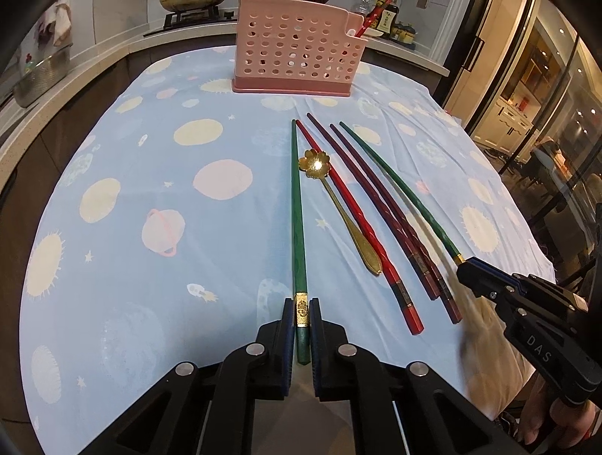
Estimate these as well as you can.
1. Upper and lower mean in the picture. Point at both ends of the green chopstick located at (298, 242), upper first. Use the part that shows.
(293, 119) and (304, 364)
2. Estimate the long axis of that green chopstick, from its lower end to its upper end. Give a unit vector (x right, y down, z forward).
x=-0.04, y=-0.80, z=0.59
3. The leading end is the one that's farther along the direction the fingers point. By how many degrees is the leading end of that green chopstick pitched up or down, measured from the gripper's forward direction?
42° up
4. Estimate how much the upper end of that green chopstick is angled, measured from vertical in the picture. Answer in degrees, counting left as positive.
3
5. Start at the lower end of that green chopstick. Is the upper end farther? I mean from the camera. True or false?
True
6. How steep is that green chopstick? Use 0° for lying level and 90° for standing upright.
2°
